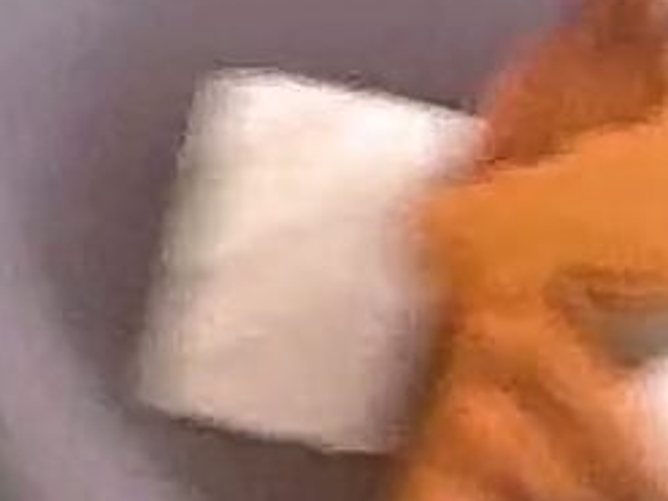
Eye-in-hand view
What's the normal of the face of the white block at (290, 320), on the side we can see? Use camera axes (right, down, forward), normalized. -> [-0.07, 0.19, -0.98]
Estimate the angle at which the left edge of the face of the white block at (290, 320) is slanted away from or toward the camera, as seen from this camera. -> 6 degrees away from the camera
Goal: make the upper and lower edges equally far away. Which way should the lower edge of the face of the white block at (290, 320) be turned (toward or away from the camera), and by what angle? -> turn it 13 degrees toward the camera
